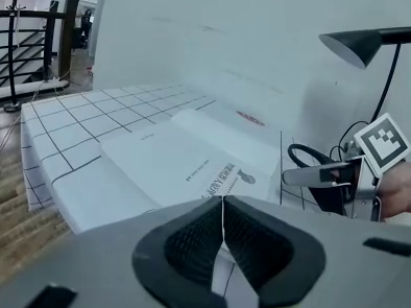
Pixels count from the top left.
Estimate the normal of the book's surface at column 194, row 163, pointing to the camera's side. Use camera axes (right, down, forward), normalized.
(0.24, -0.76, -0.61)
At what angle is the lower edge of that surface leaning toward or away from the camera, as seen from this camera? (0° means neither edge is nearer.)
toward by 47 degrees
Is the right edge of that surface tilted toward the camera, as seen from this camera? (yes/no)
no
